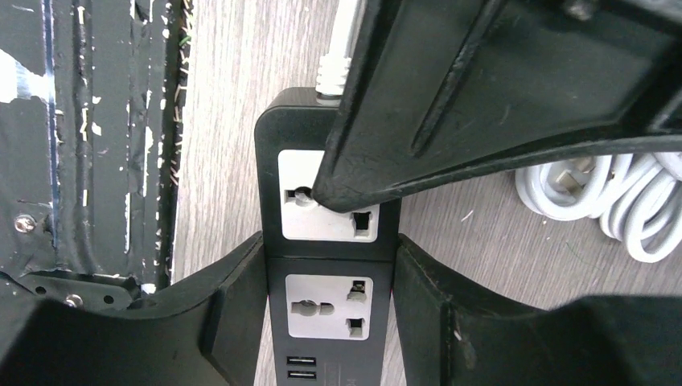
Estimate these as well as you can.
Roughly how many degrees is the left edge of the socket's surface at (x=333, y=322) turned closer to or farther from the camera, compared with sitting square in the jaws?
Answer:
Farther by 1 degree
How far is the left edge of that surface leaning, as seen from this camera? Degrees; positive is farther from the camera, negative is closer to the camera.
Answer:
2
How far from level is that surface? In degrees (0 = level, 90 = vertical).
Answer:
8 degrees
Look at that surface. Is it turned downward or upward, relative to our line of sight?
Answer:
Down
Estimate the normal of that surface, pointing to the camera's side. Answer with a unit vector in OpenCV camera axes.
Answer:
x=0.00, y=0.37, z=-0.93
